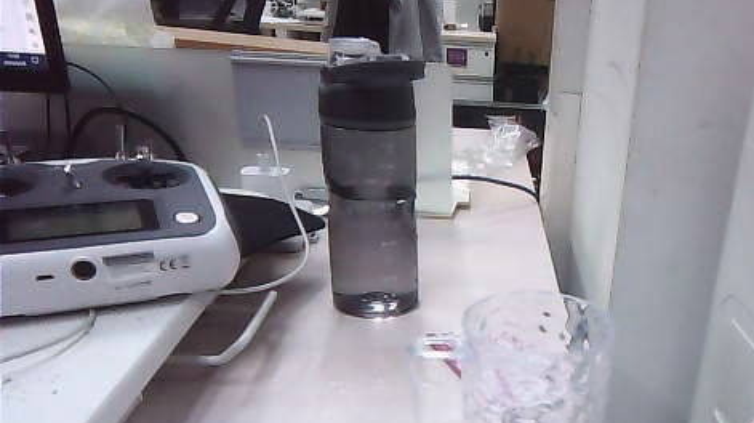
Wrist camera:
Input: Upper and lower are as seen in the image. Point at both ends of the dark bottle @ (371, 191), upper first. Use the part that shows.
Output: (365, 54) and (376, 318)
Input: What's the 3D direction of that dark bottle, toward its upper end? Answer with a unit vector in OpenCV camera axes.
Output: x=-0.01, y=-0.96, z=-0.27
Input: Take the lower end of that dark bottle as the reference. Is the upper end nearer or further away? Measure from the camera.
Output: Nearer
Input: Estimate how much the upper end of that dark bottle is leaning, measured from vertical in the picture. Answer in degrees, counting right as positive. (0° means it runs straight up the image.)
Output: -2
